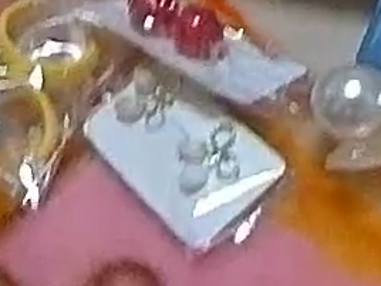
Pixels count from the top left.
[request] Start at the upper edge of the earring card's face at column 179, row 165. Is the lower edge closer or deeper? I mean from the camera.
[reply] Closer.
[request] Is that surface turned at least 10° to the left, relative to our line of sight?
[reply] Yes.
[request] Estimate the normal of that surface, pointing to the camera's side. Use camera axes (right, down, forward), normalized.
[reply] x=-0.43, y=-0.33, z=-0.84
